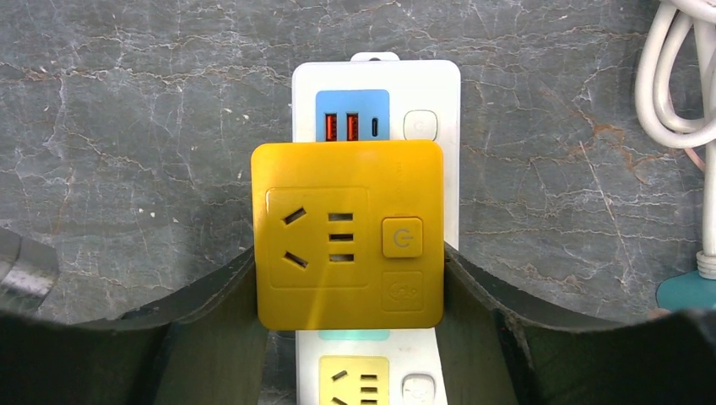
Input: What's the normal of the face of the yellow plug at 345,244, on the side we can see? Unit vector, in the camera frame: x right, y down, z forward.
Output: x=-0.01, y=0.04, z=-1.00
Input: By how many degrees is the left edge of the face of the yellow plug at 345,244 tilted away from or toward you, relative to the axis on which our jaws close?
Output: away by 1 degree
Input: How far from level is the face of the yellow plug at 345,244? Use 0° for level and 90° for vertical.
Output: 2 degrees
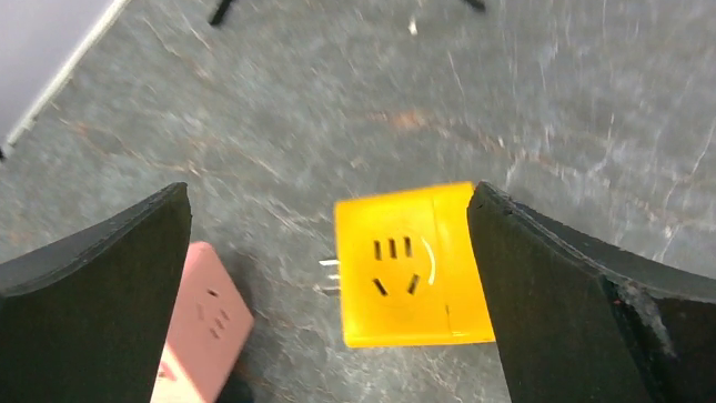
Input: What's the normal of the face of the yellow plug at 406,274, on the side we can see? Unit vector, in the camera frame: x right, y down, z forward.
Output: x=-0.35, y=-0.17, z=-0.92
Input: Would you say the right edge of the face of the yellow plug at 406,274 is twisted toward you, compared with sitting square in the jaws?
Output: yep
